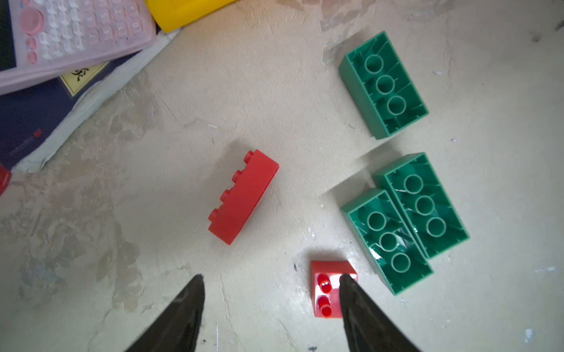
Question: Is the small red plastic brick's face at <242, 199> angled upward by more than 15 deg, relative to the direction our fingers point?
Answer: yep

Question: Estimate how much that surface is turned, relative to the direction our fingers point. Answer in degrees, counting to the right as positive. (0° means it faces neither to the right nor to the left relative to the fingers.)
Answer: -4

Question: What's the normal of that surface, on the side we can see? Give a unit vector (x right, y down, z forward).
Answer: x=0.01, y=0.04, z=-1.00

